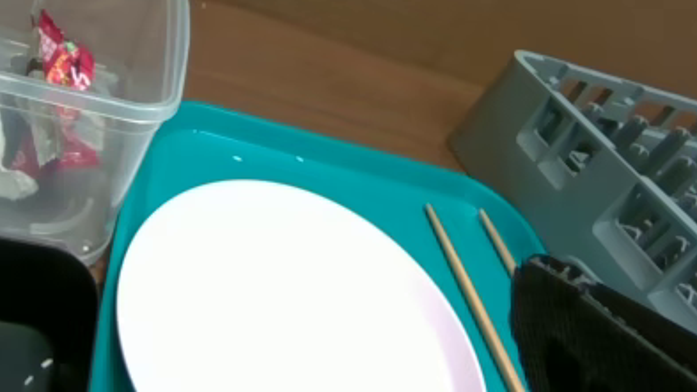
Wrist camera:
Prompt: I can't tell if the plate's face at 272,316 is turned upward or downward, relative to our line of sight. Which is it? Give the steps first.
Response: Normal (right, down, forward): (0.46, -0.68, -0.57)
Result: Up

